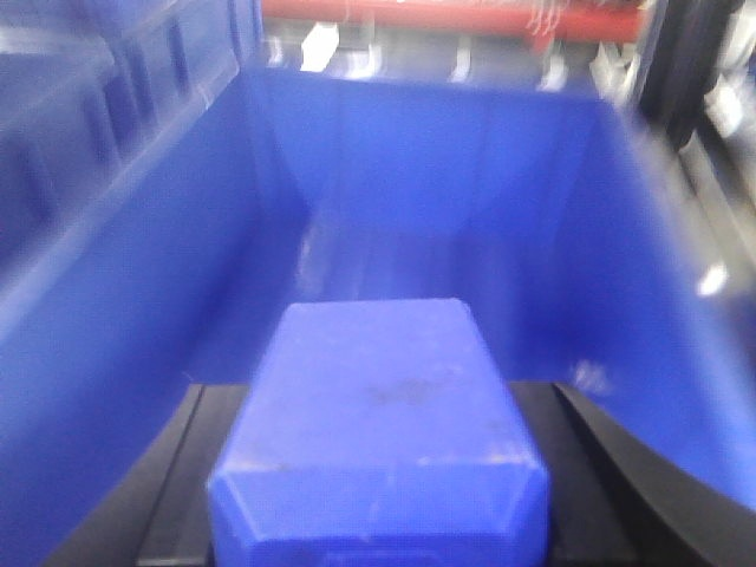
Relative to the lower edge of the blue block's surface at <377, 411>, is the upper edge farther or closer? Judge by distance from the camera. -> farther
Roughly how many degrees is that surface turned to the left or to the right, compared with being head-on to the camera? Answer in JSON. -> {"direction": "left", "degrees": 5}
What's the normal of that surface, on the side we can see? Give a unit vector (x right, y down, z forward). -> [-0.05, -0.92, -0.40]
